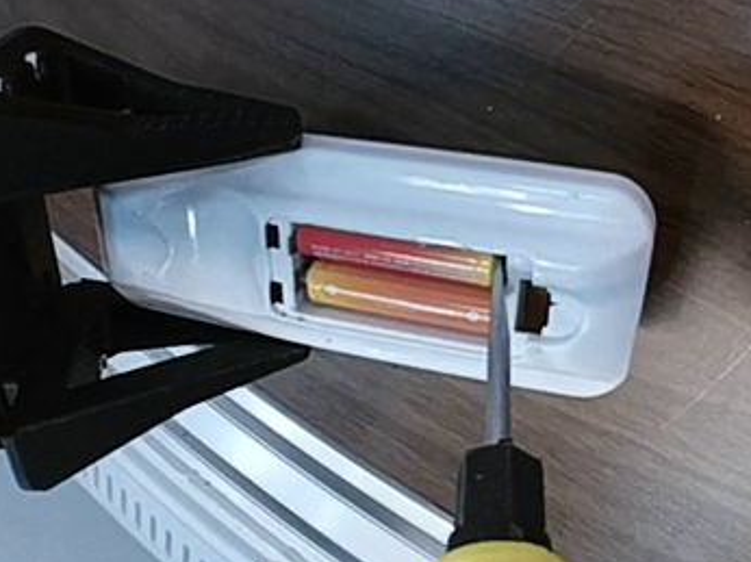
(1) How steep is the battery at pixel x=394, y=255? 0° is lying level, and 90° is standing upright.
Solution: 17 degrees
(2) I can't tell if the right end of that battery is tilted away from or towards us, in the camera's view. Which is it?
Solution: Towards us
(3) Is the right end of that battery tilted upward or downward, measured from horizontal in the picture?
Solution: Downward
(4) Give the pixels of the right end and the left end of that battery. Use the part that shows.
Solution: x=494, y=272 and x=295, y=238
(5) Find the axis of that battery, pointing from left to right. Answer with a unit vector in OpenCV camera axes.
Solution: [0.95, 0.17, -0.27]
